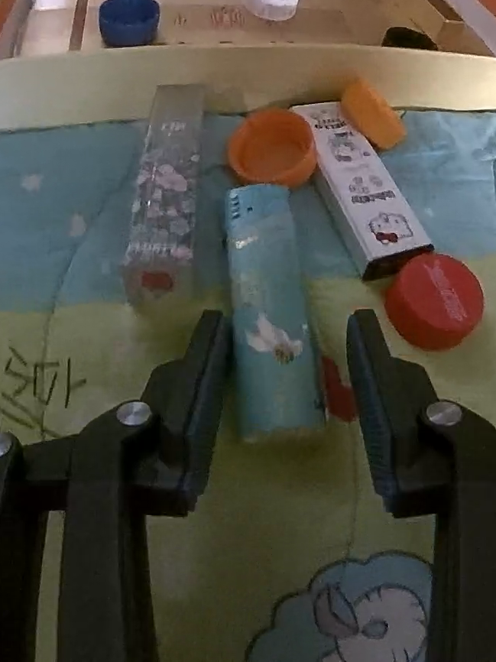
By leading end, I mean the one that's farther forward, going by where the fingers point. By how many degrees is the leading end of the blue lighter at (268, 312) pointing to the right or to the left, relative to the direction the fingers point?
to the left by 7°
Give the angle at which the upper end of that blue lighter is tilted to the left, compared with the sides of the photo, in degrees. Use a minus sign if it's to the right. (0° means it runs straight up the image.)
5
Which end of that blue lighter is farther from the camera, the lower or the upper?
the upper end
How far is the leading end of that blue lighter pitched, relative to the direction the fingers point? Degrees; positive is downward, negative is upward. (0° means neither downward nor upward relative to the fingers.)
-34
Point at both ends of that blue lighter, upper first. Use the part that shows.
(257, 184) and (281, 439)
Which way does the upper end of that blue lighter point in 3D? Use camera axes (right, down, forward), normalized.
x=-0.06, y=-0.90, z=0.42
